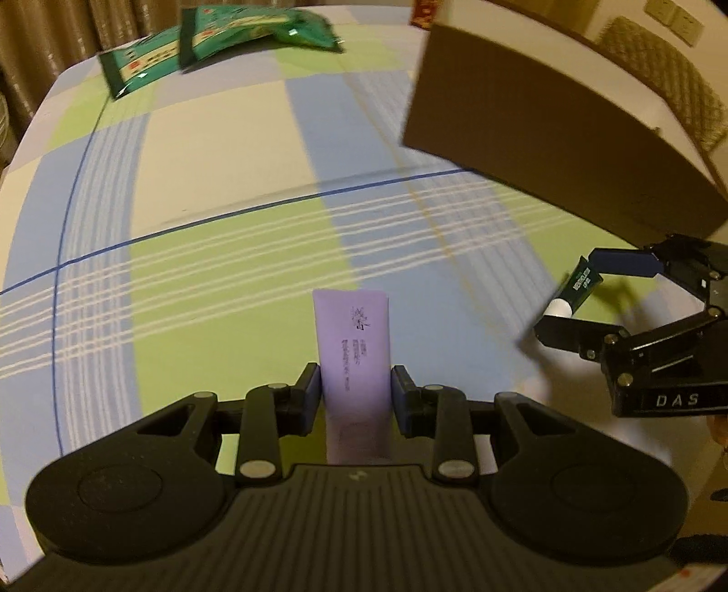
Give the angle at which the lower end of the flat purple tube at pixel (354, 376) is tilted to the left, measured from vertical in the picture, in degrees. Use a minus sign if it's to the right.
-5
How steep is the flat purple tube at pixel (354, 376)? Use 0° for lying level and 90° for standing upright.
29 deg.
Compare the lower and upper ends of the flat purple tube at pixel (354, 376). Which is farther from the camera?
Lower.
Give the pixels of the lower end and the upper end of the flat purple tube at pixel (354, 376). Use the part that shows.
(362, 466) and (346, 286)
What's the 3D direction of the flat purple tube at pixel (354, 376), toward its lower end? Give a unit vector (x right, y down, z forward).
x=0.08, y=0.99, z=0.09
